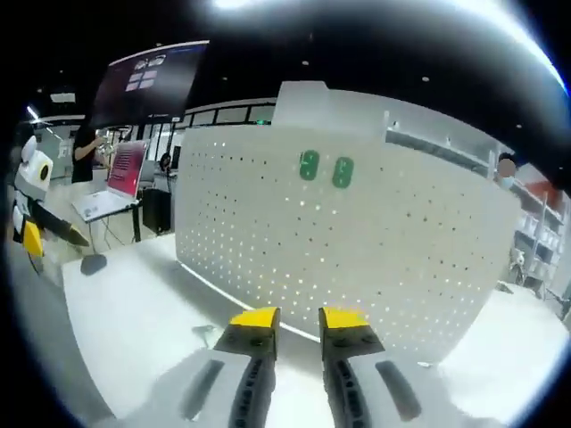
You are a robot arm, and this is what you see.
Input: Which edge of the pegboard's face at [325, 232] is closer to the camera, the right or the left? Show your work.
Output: Normal (right, down, forward): [-0.44, 0.13, -0.89]
Result: right
